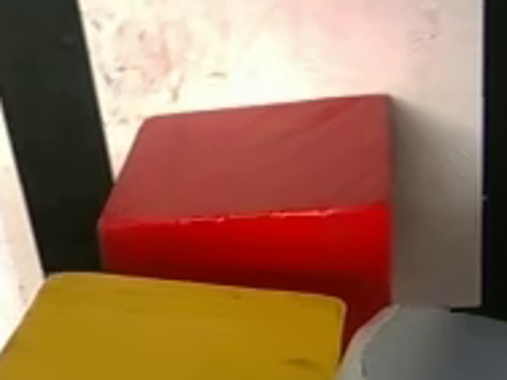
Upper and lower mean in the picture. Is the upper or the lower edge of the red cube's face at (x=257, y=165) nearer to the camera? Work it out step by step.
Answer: Normal (right, down, forward): x=-0.10, y=-0.90, z=-0.43
Result: lower
